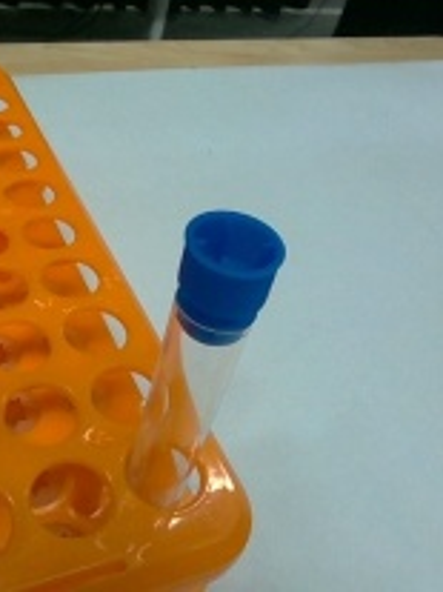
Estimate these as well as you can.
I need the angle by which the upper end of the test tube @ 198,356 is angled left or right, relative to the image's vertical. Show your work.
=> Ends: upper 243,214; lower 150,504
Result: 18 degrees right.
